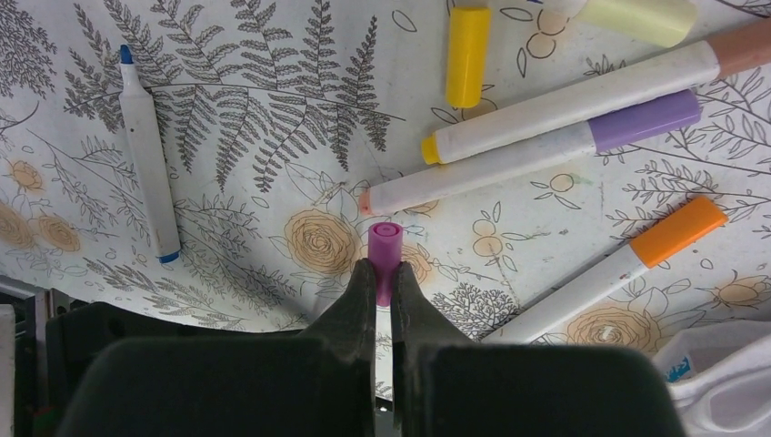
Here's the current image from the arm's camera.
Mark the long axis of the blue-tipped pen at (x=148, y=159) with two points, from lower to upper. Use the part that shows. (x=170, y=262) and (x=124, y=44)
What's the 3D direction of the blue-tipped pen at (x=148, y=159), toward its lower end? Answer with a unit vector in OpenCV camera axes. (-0.14, 0.82, 0.55)
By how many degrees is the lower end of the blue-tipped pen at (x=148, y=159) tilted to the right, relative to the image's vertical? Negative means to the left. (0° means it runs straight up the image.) 12
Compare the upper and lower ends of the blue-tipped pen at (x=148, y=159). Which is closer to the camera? the upper end
